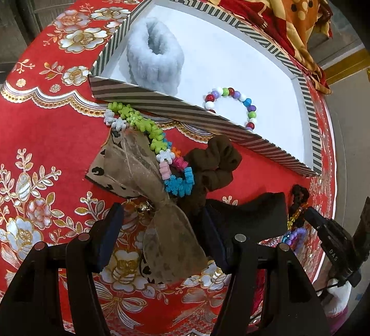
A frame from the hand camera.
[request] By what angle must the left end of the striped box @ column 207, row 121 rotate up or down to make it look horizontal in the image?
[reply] turn it 22° down
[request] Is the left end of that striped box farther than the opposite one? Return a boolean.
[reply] false
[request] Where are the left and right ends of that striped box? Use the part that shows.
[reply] column 85, row 87 and column 316, row 179
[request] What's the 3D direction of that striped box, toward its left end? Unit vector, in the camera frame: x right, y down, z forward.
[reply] x=-0.91, y=-0.25, z=-0.33
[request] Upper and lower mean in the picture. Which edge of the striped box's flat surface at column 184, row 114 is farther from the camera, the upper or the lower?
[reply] lower
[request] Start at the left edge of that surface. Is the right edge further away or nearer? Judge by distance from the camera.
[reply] nearer
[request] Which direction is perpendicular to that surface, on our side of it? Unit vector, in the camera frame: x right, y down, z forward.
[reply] x=-0.21, y=0.97, z=-0.16
